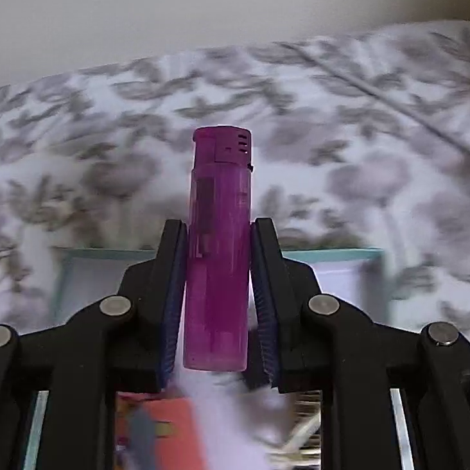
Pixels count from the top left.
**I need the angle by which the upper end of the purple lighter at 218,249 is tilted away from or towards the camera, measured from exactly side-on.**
3° away from the camera.

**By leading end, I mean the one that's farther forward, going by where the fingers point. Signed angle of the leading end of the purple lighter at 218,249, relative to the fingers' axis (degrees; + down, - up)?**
-55

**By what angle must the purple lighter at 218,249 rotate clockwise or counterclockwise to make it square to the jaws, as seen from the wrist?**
Turn it 3° counterclockwise.

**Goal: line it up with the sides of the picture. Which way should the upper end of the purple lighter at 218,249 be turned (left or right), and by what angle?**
Turn it 2° left.

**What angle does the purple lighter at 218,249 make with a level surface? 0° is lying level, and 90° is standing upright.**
18°.

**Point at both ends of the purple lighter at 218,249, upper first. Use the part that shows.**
223,125 and 213,372

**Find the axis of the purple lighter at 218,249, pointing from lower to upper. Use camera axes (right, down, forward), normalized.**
(0.03, -1.00, 0.09)

